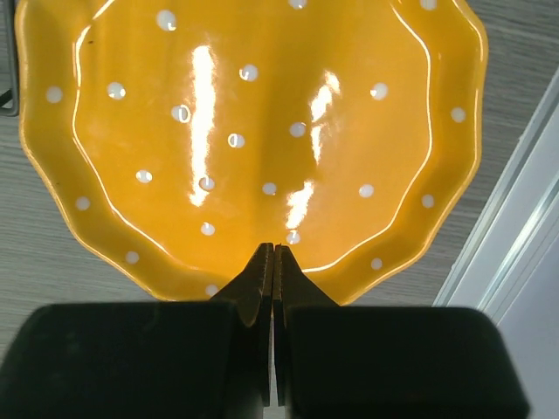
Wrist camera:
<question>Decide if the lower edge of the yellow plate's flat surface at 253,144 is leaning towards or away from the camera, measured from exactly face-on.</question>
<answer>Away.</answer>
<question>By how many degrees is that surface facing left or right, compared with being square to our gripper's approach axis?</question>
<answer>Right by 1°.</answer>
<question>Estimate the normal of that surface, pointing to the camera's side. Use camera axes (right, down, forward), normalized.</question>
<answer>(0.01, 0.47, -0.88)</answer>
